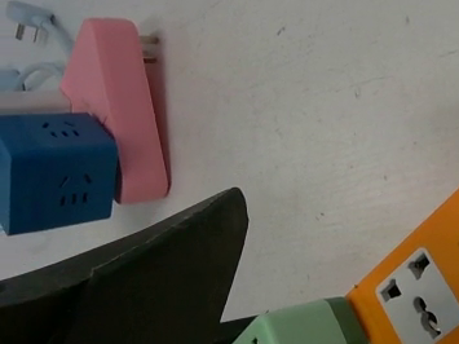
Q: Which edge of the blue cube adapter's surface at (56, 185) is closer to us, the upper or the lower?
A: the upper edge
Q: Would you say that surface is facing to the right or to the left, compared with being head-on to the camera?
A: to the right
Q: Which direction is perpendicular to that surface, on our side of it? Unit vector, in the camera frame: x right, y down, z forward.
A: x=0.50, y=0.43, z=-0.75
